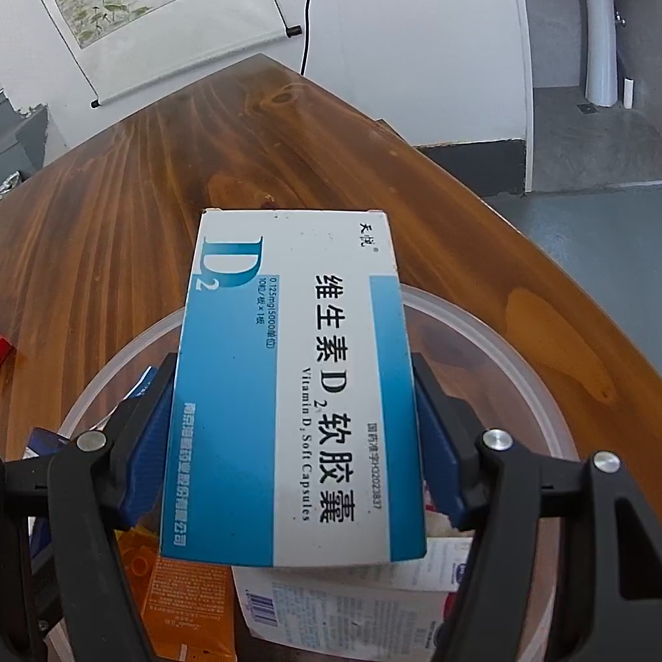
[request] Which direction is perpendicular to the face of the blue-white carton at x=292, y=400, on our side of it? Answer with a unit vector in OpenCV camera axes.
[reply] x=0.09, y=-0.45, z=-0.89
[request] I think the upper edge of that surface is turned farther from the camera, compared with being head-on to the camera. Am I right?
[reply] yes
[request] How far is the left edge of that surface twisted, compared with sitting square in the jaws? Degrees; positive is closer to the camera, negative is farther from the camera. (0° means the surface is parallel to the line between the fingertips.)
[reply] 0
